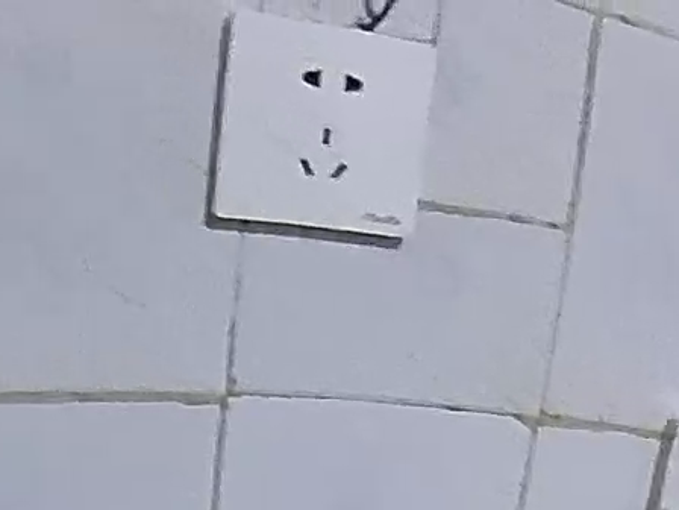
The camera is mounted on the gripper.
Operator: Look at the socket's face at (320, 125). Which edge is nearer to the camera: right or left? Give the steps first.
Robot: Normal (right, down, forward): x=0.34, y=0.11, z=-0.94
Result: The left edge
